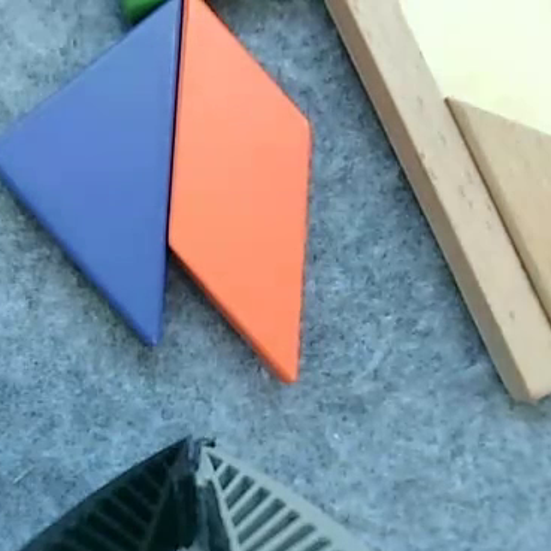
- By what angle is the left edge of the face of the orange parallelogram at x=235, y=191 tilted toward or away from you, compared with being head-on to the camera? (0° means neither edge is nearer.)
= Toward me by 6 deg
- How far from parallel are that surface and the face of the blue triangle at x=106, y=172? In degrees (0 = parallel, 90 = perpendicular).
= 0 deg
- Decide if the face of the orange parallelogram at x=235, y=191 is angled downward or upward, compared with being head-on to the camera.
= Upward
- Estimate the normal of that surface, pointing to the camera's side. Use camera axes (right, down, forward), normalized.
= x=0.16, y=-0.16, z=-0.97
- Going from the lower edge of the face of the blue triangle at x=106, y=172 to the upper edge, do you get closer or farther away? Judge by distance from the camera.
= Farther away
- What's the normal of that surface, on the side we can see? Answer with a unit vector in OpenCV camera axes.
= x=0.15, y=-0.16, z=-0.97
